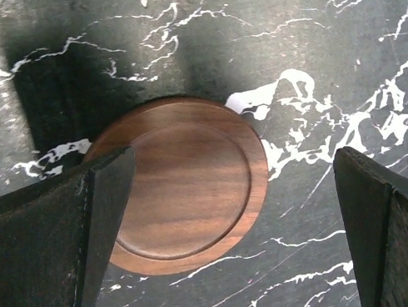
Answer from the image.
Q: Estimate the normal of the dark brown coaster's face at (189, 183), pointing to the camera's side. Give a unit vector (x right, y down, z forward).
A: (0.23, 0.41, -0.88)
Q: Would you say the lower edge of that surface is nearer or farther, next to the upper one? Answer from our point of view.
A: farther
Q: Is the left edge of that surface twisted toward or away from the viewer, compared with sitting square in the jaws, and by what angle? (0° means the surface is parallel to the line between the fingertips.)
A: 19° toward the viewer
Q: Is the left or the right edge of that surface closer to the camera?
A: the left edge
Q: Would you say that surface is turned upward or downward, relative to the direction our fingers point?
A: upward
